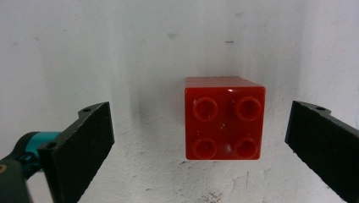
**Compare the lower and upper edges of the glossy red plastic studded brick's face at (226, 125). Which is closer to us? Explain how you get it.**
Normal (right, down, forward): [-0.06, 0.18, -0.98]
Result: The upper edge

